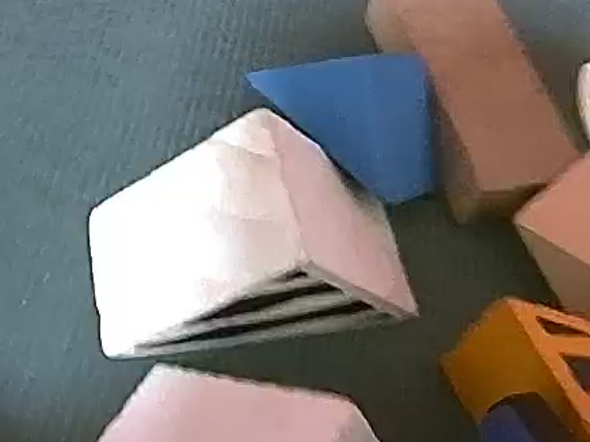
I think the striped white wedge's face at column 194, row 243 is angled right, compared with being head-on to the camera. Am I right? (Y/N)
N
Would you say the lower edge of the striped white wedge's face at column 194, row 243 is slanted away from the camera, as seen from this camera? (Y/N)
N
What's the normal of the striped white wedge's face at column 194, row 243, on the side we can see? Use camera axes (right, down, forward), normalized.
x=-0.49, y=-0.25, z=-0.84
